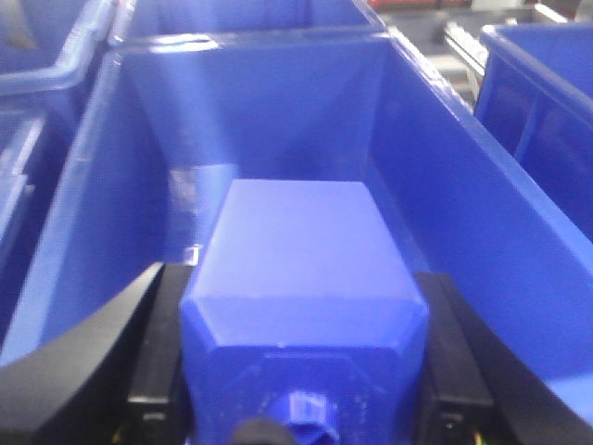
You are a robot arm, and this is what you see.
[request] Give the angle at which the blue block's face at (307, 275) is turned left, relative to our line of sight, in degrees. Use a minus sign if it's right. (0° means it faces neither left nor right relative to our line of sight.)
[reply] -6
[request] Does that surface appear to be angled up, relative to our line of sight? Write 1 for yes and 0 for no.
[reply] 1
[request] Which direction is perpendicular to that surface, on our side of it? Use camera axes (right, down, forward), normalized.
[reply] (0.04, -0.86, -0.51)
